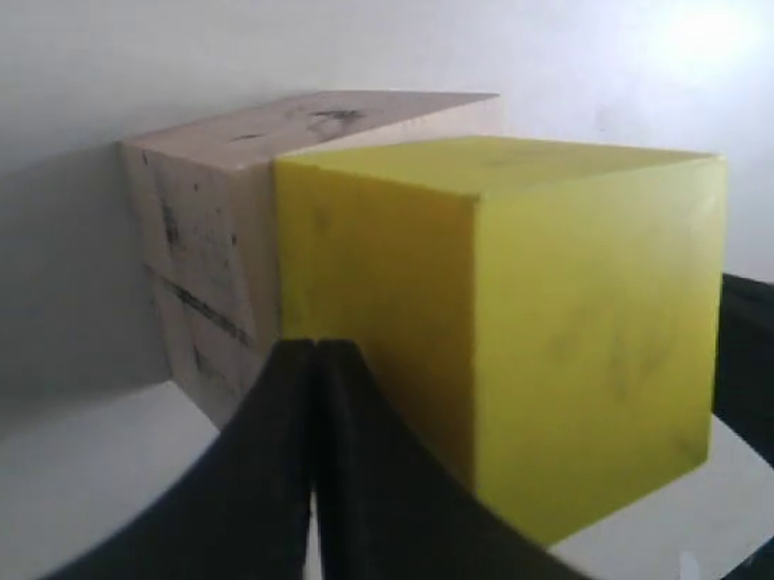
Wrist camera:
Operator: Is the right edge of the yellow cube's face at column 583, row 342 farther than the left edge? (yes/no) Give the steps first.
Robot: Normal (right, down, forward): (0.59, 0.22, -0.78)
Result: yes
